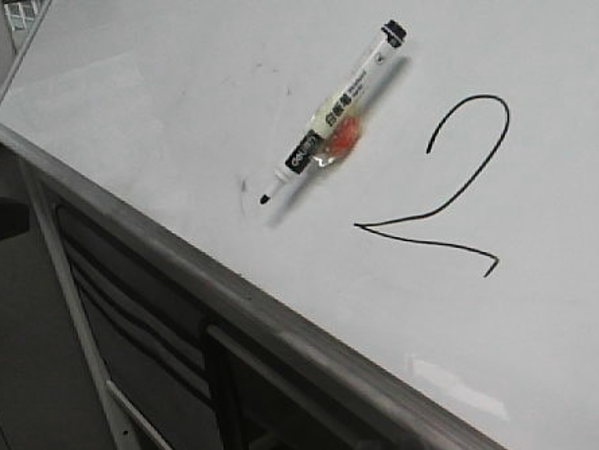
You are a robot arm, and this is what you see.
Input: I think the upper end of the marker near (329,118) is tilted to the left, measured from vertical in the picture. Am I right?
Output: No
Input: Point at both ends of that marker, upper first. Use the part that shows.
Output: (401,27) and (262,204)
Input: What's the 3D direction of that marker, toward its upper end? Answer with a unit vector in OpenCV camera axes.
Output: (0.62, -0.76, -0.19)
